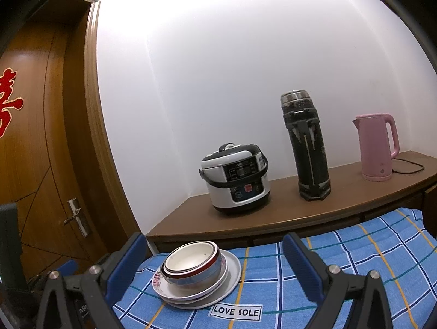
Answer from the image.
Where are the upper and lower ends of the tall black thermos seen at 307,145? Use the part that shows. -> 292,90 and 315,201
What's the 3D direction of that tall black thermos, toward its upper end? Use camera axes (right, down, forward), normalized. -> [-0.28, -0.95, -0.10]
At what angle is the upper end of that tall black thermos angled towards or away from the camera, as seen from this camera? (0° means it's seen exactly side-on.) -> Towards by 7°.
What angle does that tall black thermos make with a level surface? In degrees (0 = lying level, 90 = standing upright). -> 88°.
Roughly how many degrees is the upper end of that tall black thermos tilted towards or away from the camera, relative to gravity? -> Away by 2°.
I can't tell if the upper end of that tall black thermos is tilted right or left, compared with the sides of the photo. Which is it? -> Left.
